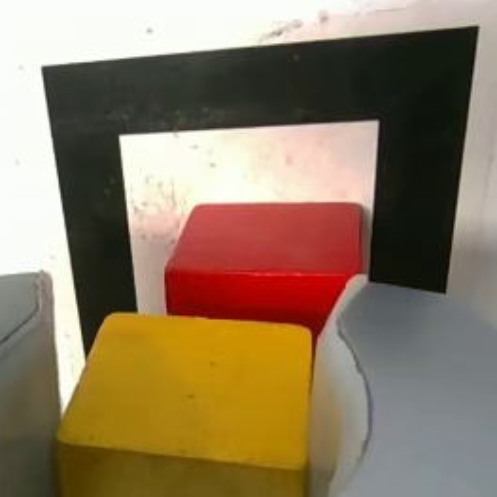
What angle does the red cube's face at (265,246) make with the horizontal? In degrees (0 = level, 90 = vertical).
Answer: 88 degrees.
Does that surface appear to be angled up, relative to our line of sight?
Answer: Yes.
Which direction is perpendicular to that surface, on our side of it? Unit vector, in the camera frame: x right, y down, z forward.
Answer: x=-0.03, y=-0.90, z=-0.43
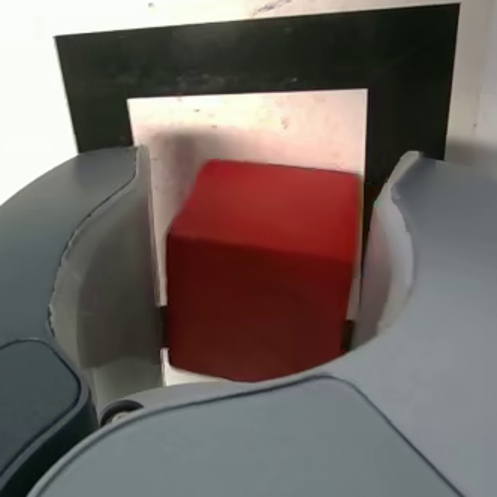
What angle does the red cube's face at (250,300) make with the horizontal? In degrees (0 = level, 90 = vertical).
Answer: 12 degrees.
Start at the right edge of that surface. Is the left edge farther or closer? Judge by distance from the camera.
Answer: Farther.
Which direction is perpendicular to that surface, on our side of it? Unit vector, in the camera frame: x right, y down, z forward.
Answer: x=-0.23, y=0.35, z=-0.91
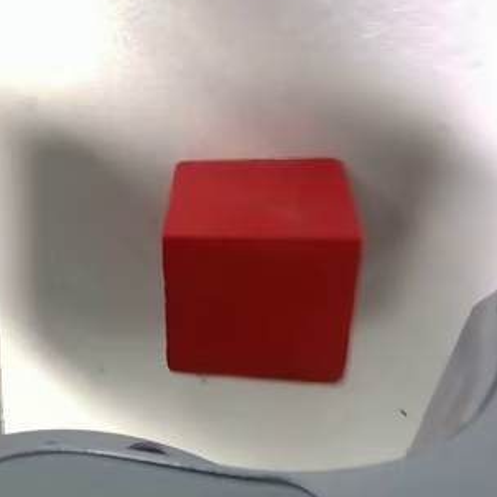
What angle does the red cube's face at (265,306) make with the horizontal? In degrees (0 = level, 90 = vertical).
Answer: 3 degrees.
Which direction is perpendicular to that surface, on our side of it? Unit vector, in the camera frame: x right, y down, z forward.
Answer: x=0.02, y=0.47, z=-0.88
